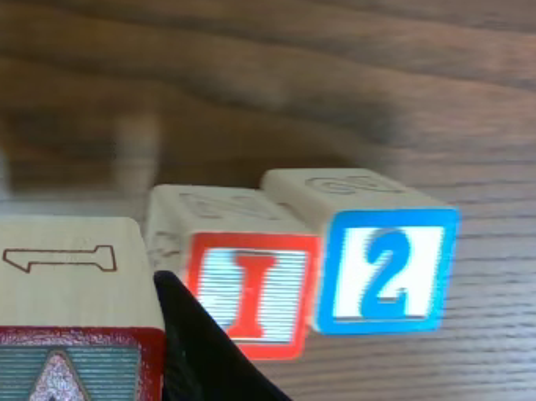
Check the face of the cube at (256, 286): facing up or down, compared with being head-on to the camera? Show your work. Normal (right, down, forward): (0.45, 0.32, -0.84)
Result: down
